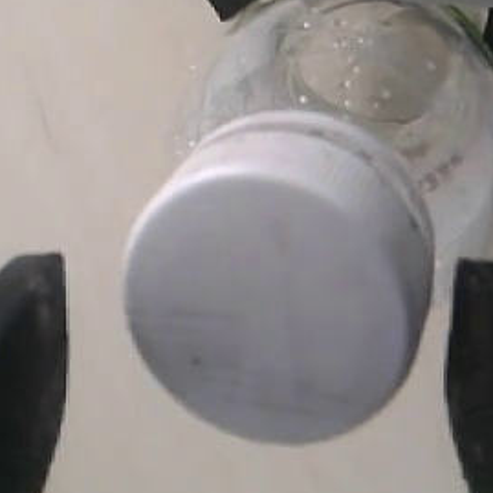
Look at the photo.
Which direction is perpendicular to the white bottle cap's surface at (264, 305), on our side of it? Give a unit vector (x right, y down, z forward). [-0.33, 0.35, -0.88]
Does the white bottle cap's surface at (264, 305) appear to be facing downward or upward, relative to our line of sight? Down
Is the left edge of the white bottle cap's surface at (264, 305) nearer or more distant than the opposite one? More distant
